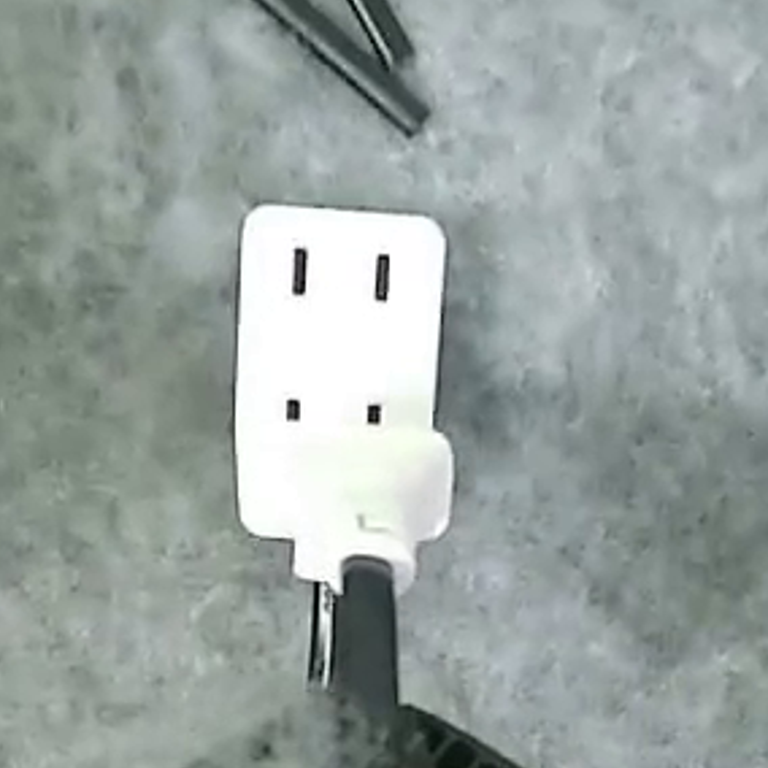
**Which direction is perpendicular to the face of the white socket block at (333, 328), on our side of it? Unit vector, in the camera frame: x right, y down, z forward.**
[-0.02, 0.04, -1.00]

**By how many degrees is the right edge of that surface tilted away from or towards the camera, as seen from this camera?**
3° towards

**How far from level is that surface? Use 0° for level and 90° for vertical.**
3°

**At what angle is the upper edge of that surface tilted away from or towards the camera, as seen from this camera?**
0°

